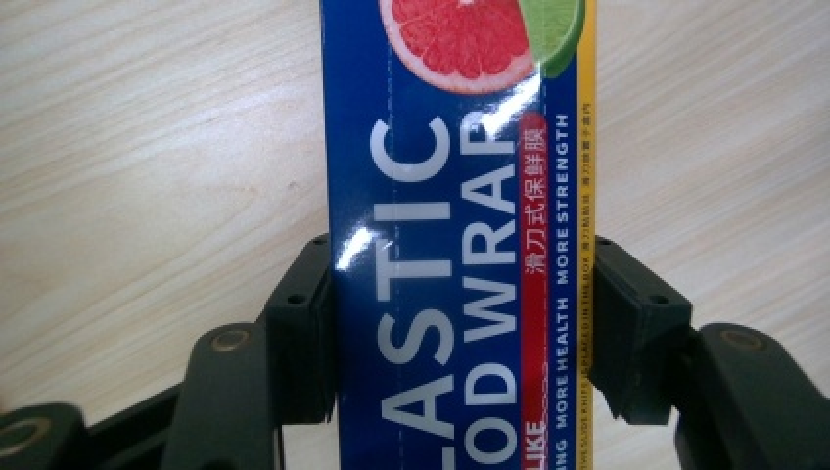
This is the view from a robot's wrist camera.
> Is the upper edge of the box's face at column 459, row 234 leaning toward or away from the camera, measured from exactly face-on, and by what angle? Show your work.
Normal (right, down, forward): [0.00, 0.06, -1.00]
Result: 4 degrees toward the camera.
